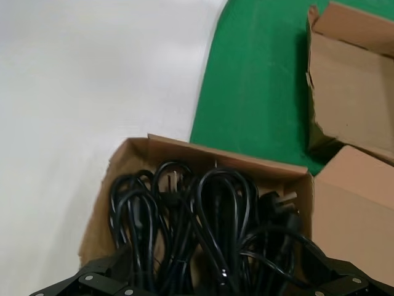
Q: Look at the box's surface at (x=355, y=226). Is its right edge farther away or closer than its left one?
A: Farther away
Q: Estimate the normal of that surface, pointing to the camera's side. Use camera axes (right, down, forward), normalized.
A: [0.39, -0.26, -0.88]
